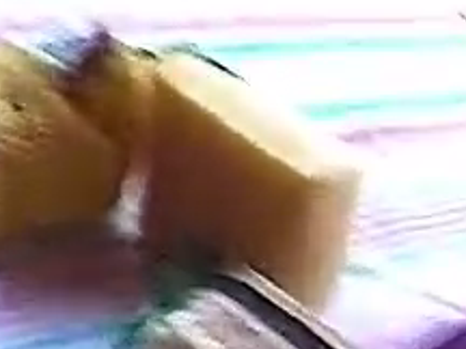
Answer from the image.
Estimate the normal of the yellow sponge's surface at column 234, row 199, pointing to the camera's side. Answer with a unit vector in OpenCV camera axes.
[-0.52, 0.30, -0.80]
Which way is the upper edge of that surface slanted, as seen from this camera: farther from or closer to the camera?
closer to the camera
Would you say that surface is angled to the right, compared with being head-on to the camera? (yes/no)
no
